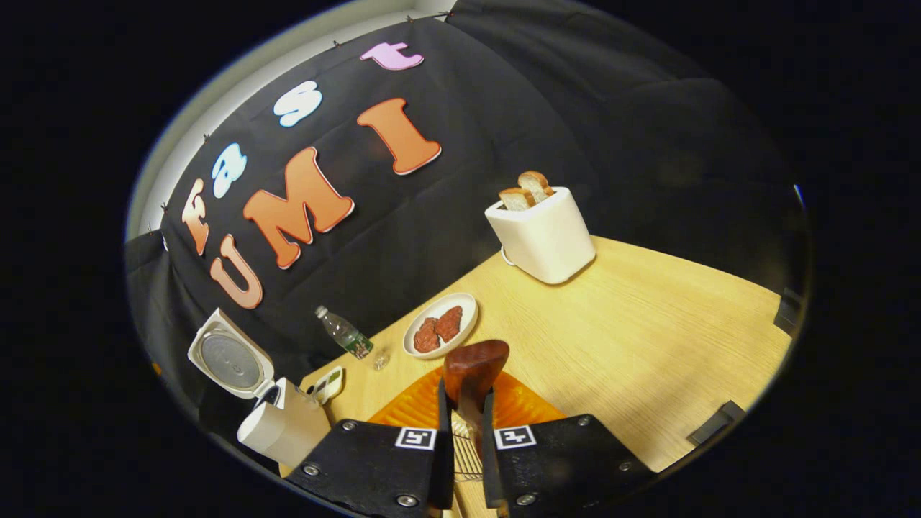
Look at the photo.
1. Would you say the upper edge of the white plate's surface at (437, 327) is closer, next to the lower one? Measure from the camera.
no
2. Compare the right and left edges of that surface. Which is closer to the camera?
the right edge
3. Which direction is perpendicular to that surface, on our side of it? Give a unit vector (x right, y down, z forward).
x=-0.57, y=-0.75, z=-0.34
